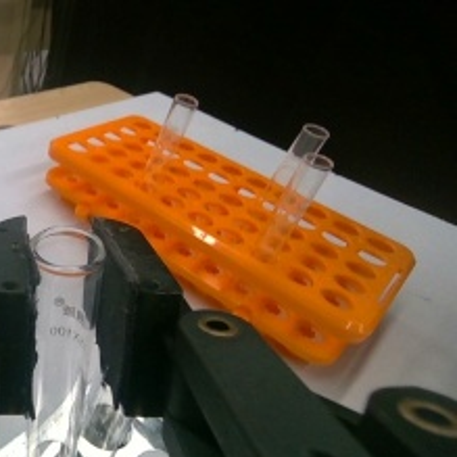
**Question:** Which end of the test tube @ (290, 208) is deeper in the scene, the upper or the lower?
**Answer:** the lower end

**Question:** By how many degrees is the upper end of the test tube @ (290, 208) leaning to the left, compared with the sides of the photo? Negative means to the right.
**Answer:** -30

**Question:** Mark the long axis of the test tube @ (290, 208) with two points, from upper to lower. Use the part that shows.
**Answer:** (321, 154) and (260, 259)

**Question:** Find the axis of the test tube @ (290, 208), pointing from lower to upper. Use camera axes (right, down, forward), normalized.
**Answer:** x=0.31, y=-0.73, z=-0.60

